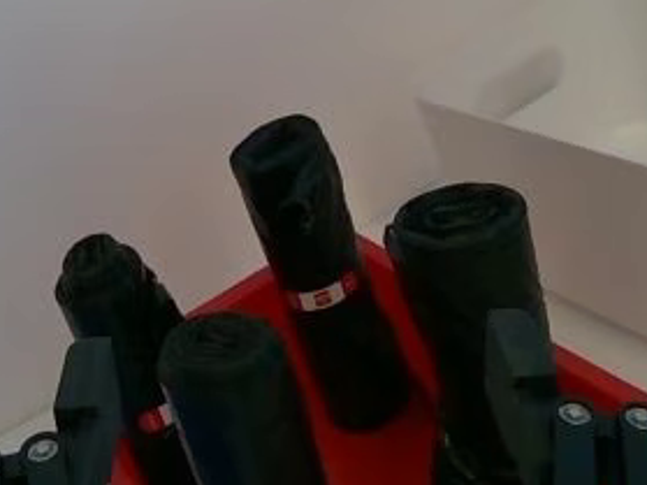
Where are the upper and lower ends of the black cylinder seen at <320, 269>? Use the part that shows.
<268, 123> and <376, 426>
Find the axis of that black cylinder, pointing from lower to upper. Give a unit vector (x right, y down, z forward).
[-0.27, -0.78, -0.56]
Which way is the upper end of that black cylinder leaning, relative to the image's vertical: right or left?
left
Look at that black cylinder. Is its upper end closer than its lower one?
yep
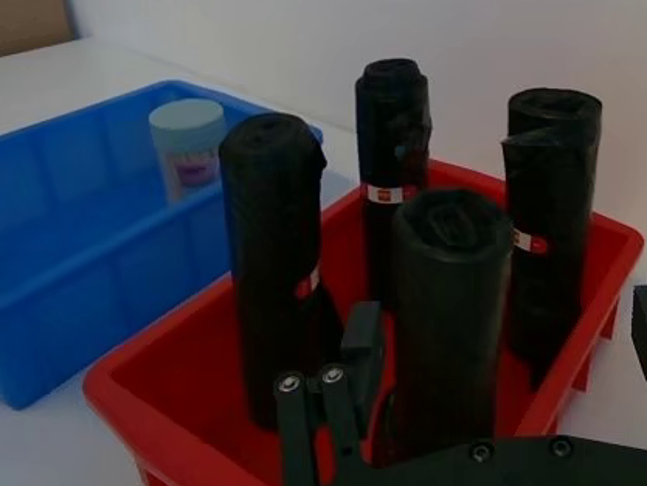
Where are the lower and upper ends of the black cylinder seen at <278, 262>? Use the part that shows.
<296, 422> and <262, 114>
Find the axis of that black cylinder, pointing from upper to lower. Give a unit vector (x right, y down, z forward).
[0.07, 0.78, 0.62]
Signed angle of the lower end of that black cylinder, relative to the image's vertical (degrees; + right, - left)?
6
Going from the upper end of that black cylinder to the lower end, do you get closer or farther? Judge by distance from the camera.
farther
